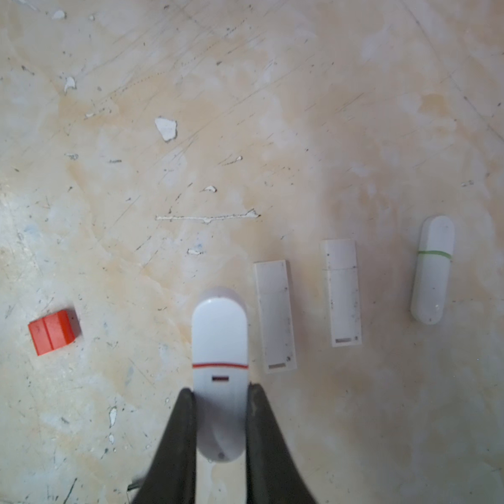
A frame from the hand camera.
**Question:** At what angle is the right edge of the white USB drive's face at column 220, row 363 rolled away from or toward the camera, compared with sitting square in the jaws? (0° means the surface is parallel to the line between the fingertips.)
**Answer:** 1° away

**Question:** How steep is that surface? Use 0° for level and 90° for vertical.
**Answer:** 15°

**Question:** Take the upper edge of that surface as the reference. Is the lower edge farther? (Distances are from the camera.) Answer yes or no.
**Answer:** Yes

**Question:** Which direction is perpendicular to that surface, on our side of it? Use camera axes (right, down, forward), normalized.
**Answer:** x=0.12, y=0.23, z=-0.96

